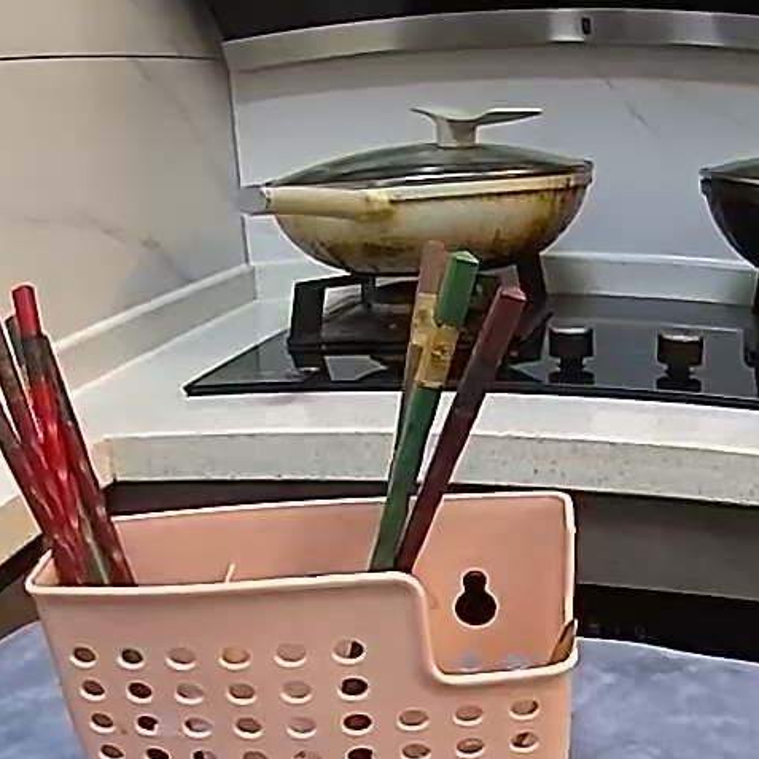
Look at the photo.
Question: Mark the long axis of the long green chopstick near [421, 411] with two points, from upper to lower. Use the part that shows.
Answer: [467, 252] and [377, 571]

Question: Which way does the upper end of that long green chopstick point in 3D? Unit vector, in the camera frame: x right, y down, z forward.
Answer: [0.22, -0.92, -0.33]

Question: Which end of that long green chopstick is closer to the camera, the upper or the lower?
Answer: The upper end

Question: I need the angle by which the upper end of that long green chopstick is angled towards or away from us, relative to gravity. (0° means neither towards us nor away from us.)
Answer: 5 degrees towards us

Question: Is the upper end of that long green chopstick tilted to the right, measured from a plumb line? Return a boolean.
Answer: True

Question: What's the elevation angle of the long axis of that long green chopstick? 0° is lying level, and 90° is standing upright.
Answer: 72 degrees

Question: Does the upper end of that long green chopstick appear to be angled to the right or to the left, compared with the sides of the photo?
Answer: To the right

